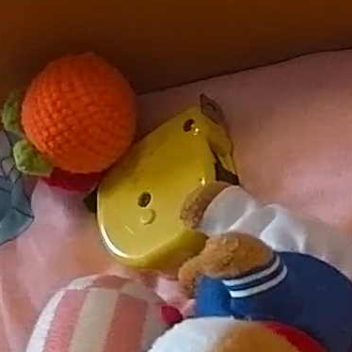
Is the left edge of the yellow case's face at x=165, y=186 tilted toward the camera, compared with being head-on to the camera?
no
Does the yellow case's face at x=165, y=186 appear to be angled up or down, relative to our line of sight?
up
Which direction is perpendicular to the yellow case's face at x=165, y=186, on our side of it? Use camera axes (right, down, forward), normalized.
x=-0.59, y=-0.36, z=-0.72
